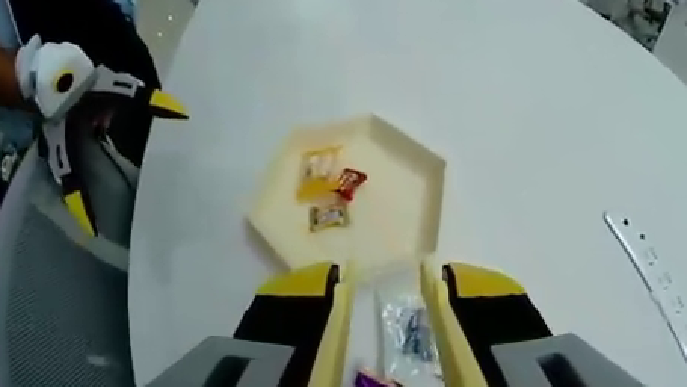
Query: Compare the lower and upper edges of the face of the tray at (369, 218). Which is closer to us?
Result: lower
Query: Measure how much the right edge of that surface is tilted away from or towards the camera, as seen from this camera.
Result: towards by 2°
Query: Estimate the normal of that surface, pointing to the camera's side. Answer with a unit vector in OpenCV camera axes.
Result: [-0.09, -0.54, -0.83]
